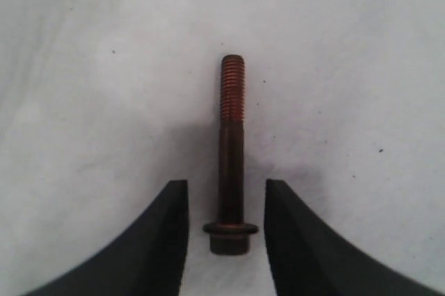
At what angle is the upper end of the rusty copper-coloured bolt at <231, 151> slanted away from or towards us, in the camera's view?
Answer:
Away by 3°
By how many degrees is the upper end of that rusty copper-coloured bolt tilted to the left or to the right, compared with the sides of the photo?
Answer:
Right by 1°
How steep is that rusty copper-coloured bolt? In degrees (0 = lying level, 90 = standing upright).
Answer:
5°
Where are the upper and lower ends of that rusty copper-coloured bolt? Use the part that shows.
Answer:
<232, 55> and <230, 254>
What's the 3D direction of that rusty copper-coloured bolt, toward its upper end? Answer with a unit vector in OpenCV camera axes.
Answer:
[0.01, -1.00, 0.07]
